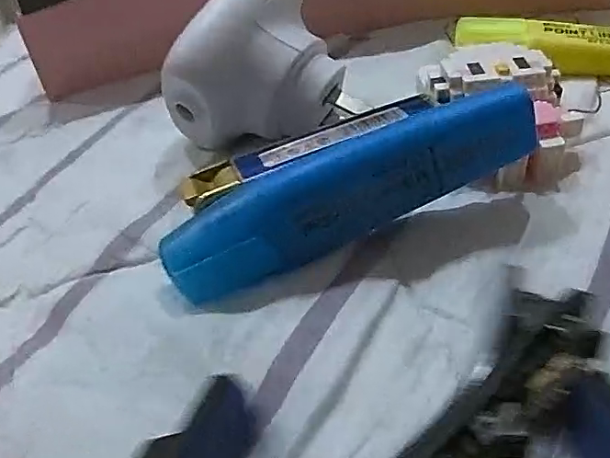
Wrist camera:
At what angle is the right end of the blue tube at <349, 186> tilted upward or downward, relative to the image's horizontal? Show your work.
Ends: right <534, 104>; left <167, 273>
Result: 25° upward
